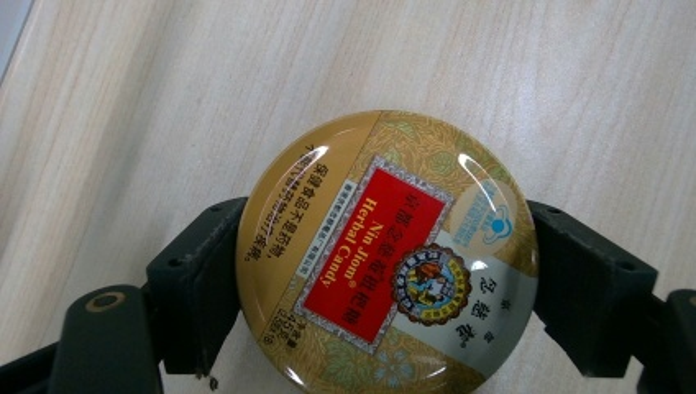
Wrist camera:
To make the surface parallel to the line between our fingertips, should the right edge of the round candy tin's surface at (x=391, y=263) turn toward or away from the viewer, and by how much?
Turn it away from the viewer by 2 deg
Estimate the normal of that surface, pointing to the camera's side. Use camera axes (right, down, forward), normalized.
x=-0.03, y=-0.03, z=-1.00
